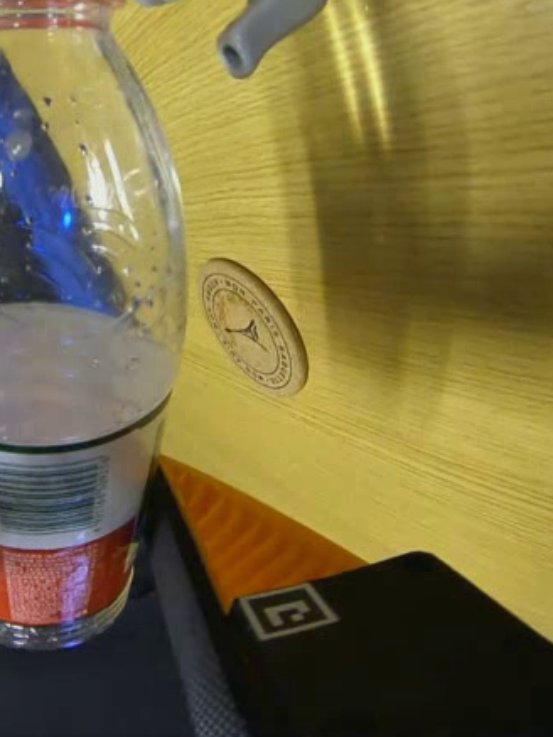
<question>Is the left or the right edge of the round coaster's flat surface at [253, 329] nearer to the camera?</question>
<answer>The right edge.</answer>
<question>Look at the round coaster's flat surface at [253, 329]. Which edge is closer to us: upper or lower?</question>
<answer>The upper edge.</answer>
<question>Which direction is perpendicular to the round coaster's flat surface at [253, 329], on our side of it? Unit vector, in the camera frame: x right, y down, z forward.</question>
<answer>[-0.73, 0.55, -0.42]</answer>
